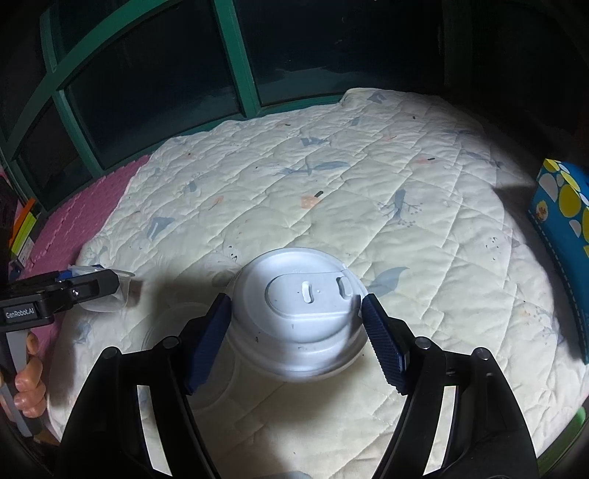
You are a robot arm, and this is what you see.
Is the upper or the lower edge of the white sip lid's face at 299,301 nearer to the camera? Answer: Lower.
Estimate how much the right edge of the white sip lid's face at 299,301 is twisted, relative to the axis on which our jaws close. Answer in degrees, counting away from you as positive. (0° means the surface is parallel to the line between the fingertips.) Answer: 0
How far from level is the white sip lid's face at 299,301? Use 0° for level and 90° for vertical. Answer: 11°.
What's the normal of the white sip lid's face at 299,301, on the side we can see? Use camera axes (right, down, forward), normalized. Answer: x=-0.01, y=-0.72, z=-0.69
